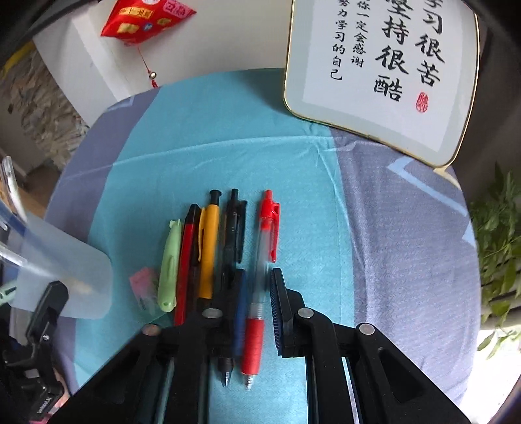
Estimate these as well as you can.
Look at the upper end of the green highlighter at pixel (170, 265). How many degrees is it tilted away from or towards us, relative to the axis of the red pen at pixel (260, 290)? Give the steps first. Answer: Ends: upper (178, 219); lower (164, 311)
Axis, lower to upper (right, down, forward): x=0.00, y=-0.85, z=0.53
Other ends: upper (273, 190); lower (245, 388)
Other axis, lower to upper: x=0.14, y=-0.88, z=0.46
Result: 7° away
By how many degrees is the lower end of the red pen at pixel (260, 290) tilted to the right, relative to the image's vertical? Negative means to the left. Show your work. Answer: Ends: lower (245, 388); upper (273, 190)
Result: -8
